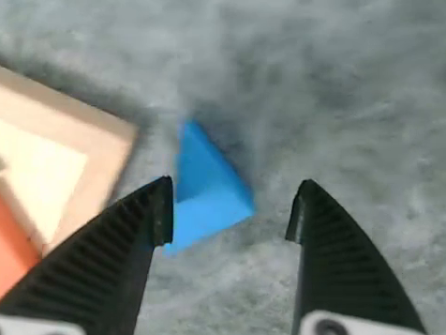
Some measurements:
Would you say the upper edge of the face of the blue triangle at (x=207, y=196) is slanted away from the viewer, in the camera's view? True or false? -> False.
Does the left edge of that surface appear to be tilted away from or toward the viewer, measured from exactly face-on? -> Away.
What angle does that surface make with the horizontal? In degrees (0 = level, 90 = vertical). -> 7 deg.
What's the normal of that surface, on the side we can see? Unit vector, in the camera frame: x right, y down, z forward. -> x=-0.09, y=0.51, z=-0.86
